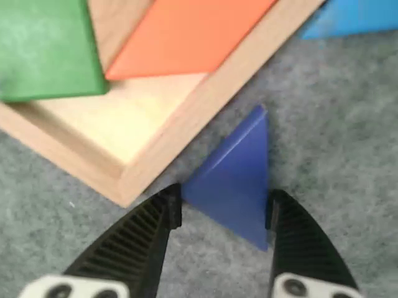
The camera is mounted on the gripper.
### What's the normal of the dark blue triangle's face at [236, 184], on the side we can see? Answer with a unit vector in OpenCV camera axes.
x=-0.05, y=0.48, z=-0.87

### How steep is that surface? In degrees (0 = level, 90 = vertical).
4°

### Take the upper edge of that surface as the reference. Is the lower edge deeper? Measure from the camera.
yes

